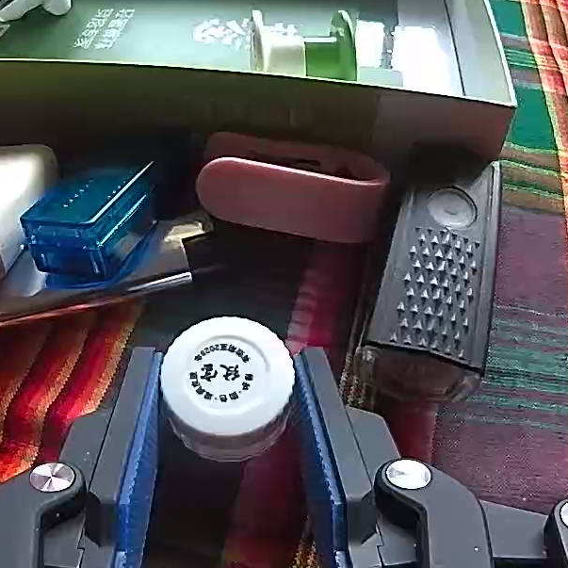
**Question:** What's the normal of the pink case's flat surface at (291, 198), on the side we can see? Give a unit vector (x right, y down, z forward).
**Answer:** [-0.09, 0.57, -0.81]

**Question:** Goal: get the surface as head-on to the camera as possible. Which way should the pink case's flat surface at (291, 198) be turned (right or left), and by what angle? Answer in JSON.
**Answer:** {"turn": "right", "degrees": 5}

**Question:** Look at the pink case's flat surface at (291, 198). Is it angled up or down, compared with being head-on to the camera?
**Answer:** Down.

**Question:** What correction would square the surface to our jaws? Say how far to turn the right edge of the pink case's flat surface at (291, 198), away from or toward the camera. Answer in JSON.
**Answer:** {"turn": "away", "degrees": 11}

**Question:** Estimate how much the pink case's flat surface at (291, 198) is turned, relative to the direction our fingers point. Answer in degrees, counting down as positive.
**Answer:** 15

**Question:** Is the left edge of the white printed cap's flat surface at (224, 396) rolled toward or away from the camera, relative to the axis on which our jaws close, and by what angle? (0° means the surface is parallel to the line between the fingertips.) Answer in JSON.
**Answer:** {"direction": "away", "degrees": 4}

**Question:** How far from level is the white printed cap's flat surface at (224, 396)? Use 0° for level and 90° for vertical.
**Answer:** 1 degree.

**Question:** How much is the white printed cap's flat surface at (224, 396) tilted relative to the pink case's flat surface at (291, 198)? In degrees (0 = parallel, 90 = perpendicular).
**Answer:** 68 degrees.

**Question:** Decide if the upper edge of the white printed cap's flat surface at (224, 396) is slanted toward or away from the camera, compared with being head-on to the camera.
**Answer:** Away.

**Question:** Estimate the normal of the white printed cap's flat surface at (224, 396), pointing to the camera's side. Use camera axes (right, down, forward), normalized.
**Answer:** [0.02, -0.54, -0.84]

